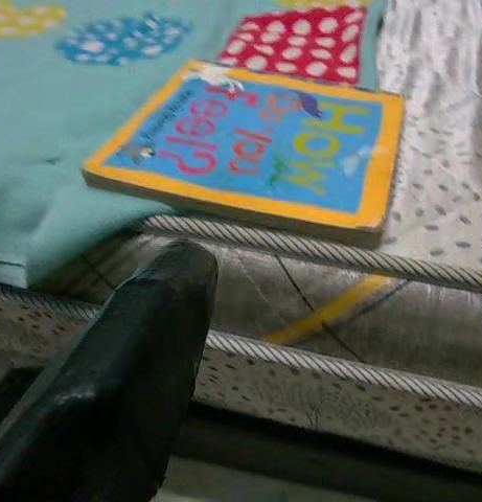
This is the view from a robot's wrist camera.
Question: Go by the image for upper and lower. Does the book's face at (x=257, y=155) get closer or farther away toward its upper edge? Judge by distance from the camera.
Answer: Farther away

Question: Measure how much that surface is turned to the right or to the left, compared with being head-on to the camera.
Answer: Left by 1°

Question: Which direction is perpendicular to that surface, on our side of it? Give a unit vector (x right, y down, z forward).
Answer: x=-0.05, y=-0.67, z=-0.74

